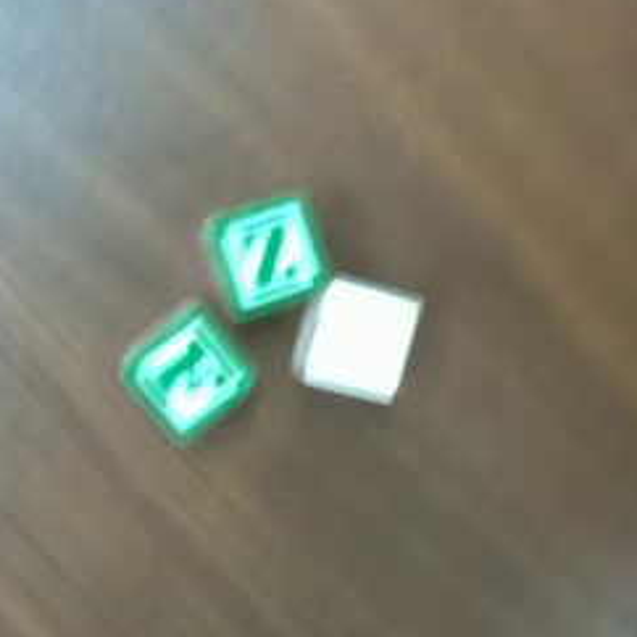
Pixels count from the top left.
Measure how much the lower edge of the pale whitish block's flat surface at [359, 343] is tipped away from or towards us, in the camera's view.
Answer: away from us by 7 degrees
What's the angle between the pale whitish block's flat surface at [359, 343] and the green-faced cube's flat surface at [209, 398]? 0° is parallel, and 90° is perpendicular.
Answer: 4 degrees
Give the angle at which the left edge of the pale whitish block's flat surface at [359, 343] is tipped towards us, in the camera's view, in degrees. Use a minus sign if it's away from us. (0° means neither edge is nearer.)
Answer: 13
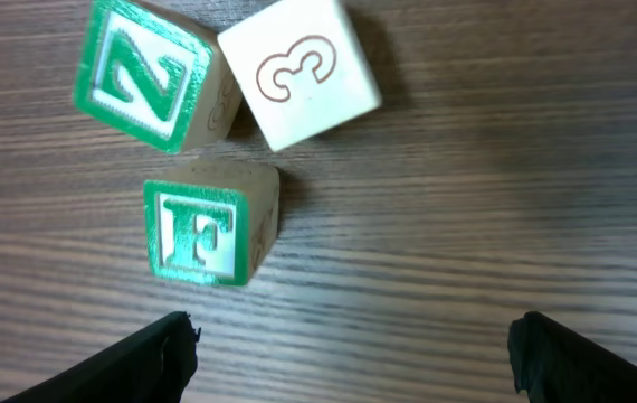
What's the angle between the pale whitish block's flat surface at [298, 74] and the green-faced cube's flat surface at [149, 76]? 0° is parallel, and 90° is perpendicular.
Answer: 1 degree
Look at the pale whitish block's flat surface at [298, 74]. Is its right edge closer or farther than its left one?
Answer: closer
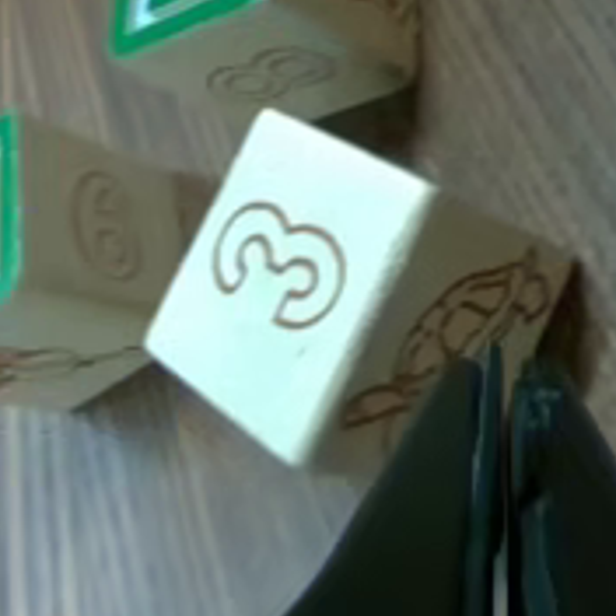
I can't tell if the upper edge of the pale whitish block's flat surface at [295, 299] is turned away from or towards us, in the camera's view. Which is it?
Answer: away from us
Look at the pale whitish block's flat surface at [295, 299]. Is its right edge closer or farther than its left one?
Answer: closer
